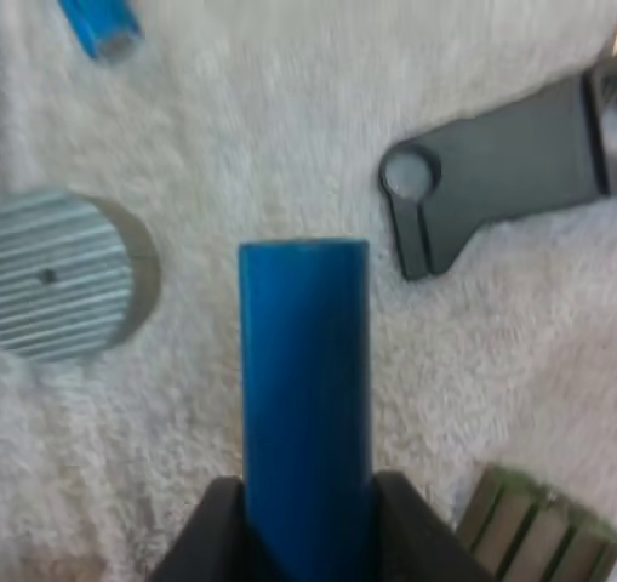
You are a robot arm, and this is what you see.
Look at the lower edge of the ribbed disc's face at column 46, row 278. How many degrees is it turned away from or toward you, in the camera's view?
away from me by 6 degrees
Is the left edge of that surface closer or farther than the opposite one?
farther
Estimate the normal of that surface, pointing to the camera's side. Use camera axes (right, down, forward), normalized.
x=-0.08, y=0.11, z=-0.99
